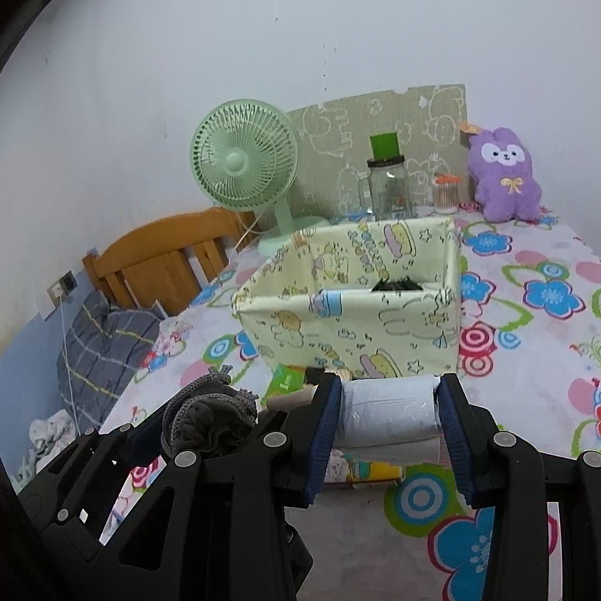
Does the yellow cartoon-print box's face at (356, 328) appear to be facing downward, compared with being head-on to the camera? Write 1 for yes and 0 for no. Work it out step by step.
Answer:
Normal (right, down, forward): x=-0.37, y=0.60, z=-0.71
Result: 1
